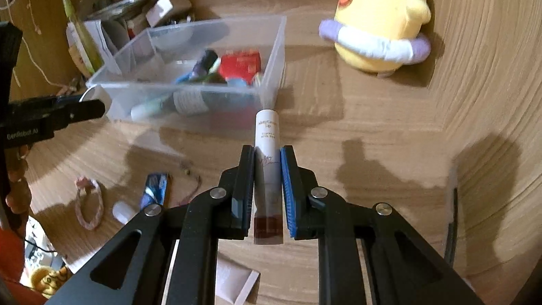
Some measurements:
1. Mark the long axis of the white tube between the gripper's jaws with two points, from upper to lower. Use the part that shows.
column 267, row 109 and column 268, row 244
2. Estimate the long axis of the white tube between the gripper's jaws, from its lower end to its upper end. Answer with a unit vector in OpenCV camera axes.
[-0.01, -0.89, 0.45]
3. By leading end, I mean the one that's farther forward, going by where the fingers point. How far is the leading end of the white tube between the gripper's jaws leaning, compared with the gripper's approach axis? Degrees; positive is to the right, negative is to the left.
0
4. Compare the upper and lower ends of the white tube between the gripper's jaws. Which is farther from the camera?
the upper end
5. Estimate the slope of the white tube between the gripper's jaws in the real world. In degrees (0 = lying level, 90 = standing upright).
7 deg
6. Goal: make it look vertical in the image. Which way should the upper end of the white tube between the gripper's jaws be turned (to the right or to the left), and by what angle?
0 deg
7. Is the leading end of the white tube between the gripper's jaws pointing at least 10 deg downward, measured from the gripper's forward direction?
no
